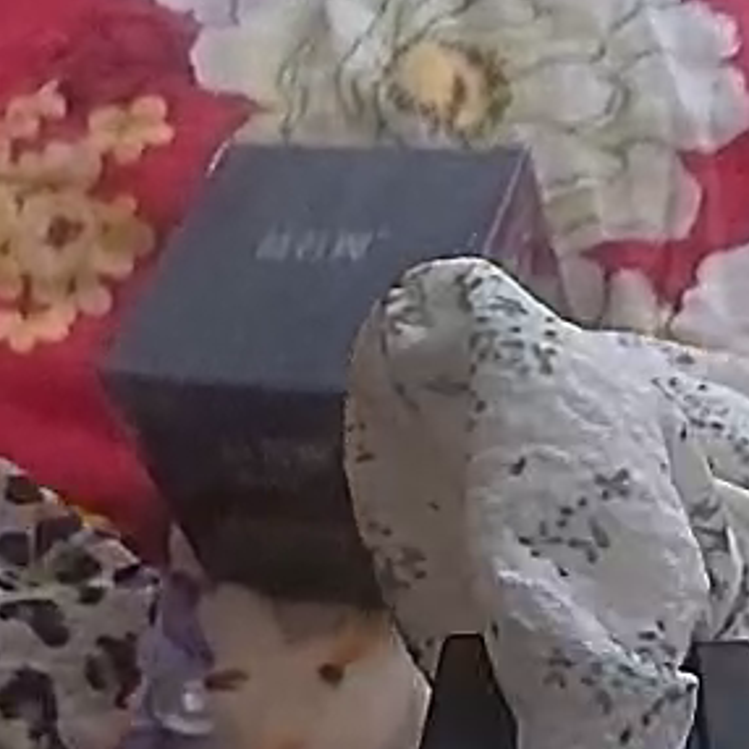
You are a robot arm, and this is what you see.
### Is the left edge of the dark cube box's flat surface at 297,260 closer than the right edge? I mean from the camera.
No.

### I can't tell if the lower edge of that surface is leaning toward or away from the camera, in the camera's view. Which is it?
Toward.

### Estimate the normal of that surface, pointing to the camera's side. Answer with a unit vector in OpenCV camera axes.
[-0.27, -0.66, -0.70]

